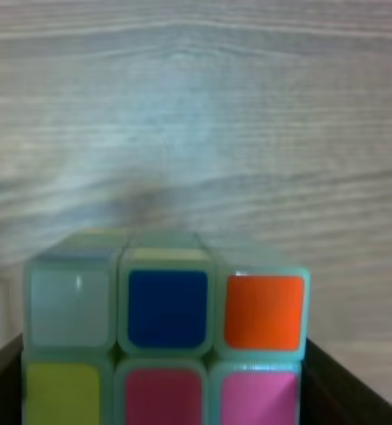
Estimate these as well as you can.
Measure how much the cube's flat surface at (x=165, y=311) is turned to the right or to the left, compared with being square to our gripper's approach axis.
2 deg right
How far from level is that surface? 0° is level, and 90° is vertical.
1 deg
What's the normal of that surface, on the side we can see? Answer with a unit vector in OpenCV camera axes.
(0.12, 0.05, -0.99)
